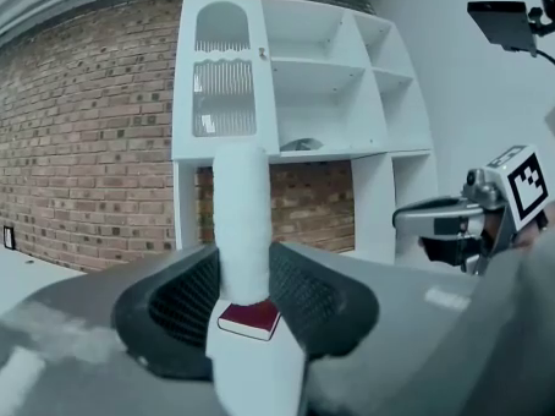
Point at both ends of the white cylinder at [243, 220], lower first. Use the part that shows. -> [245, 305] and [241, 143]
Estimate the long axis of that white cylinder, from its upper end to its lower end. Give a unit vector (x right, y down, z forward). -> [0.04, 0.99, 0.10]
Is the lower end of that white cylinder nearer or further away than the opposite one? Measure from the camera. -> further away
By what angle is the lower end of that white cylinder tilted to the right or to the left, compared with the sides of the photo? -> 1 degree right
